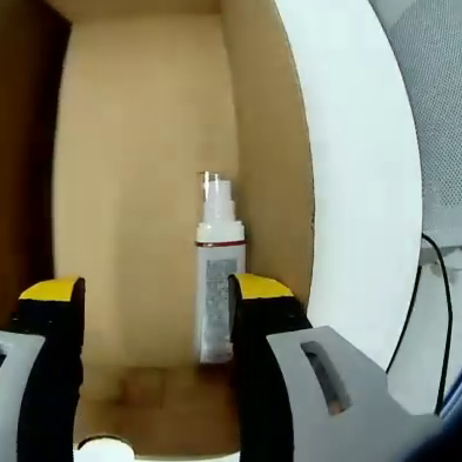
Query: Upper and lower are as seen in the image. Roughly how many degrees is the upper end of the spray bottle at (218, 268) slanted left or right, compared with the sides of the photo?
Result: right by 4°
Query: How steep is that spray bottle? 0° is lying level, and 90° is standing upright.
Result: 4°
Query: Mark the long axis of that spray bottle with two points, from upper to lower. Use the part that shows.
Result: (220, 171) and (207, 362)
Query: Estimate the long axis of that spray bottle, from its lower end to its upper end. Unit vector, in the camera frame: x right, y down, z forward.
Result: (0.02, -1.00, -0.05)
